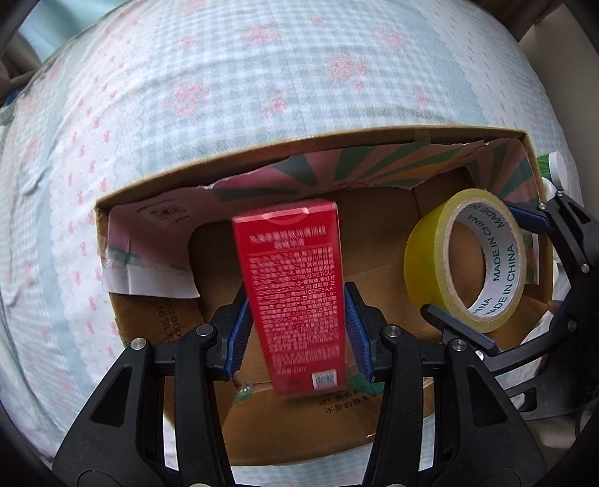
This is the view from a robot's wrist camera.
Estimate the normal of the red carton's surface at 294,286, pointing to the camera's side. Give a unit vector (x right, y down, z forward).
x=0.09, y=0.11, z=-0.99
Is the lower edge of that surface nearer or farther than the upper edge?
Farther.
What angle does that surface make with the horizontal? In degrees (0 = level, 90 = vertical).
6 degrees.
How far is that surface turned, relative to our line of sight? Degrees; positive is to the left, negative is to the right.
-4
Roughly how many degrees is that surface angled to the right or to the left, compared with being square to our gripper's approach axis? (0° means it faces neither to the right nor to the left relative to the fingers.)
5 degrees right.
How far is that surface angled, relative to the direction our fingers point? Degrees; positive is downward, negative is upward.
-13
